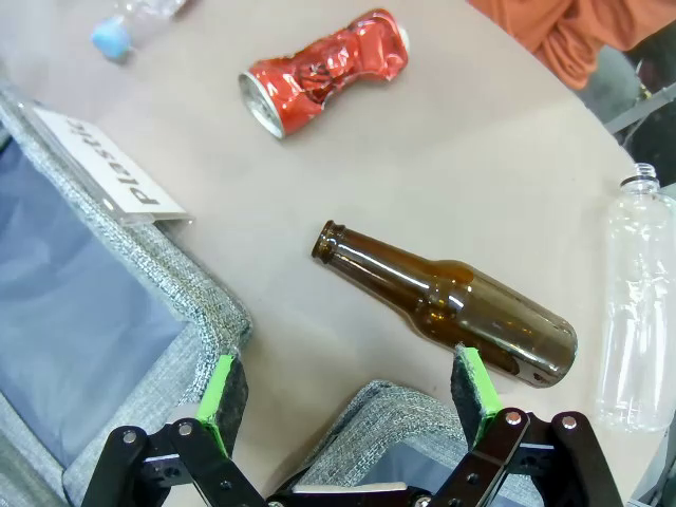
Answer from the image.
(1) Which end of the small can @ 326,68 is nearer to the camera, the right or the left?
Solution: Left
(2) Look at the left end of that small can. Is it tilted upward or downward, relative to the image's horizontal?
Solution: Down
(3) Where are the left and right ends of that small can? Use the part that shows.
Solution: 251,113 and 403,29
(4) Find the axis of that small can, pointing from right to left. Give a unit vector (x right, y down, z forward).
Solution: [-0.74, 0.62, -0.26]
